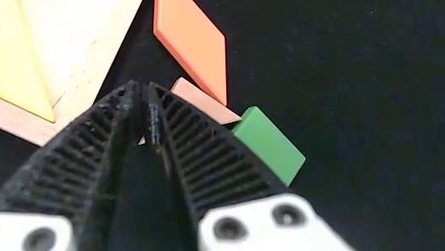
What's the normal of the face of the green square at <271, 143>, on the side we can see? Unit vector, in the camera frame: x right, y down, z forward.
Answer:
[0.41, -0.11, -0.91]
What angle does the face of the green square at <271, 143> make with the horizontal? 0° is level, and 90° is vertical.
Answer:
0°
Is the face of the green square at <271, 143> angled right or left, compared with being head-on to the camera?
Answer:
right
